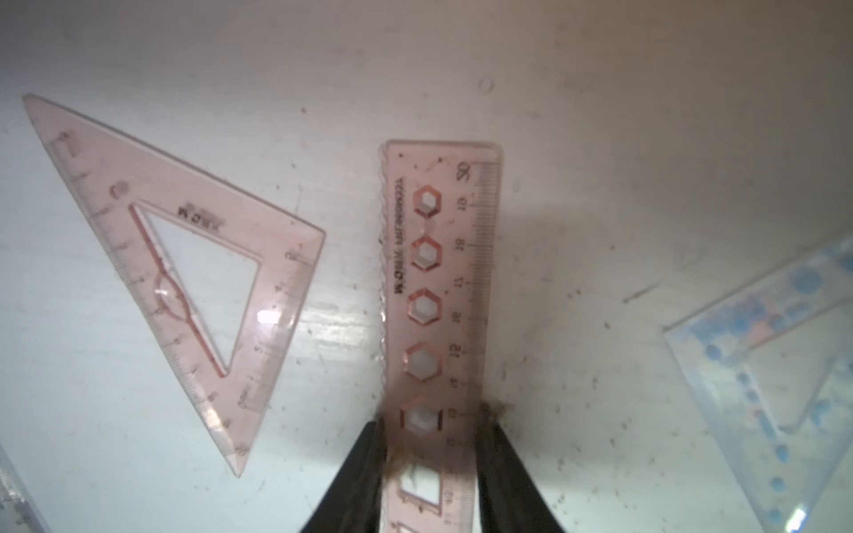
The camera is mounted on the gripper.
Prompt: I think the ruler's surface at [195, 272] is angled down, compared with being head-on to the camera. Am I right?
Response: yes

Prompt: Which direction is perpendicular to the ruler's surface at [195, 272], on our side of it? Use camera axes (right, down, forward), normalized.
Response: [-0.06, 0.22, -0.97]

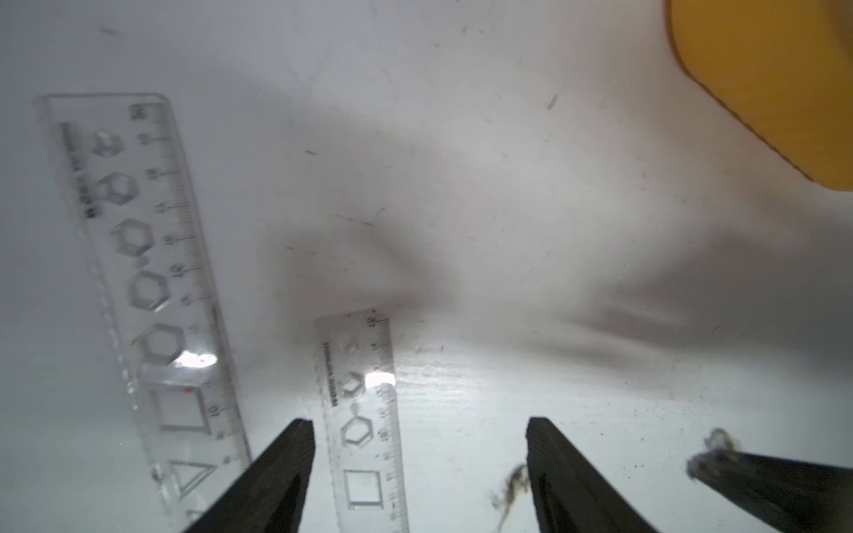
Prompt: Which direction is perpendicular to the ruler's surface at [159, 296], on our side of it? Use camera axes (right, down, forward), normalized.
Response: [0.33, 0.15, -0.93]

